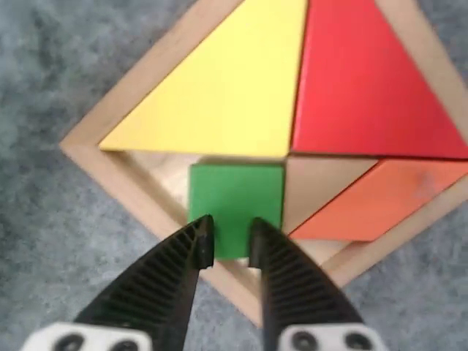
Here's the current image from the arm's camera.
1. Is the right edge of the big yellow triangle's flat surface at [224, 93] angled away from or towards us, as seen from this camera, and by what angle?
1° towards.
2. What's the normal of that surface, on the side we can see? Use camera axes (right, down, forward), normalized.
x=0.00, y=0.32, z=-0.95
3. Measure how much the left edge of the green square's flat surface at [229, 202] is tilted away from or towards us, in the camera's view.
2° away.
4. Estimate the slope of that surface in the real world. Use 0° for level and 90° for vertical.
12°.
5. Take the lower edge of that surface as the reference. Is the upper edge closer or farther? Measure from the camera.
Closer.
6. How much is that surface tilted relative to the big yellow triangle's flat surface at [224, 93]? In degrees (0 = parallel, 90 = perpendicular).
11°.
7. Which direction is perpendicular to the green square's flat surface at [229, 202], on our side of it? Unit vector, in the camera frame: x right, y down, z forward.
x=-0.02, y=0.14, z=-0.99
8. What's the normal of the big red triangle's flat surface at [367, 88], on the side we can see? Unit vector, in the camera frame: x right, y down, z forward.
x=0.04, y=0.32, z=-0.95
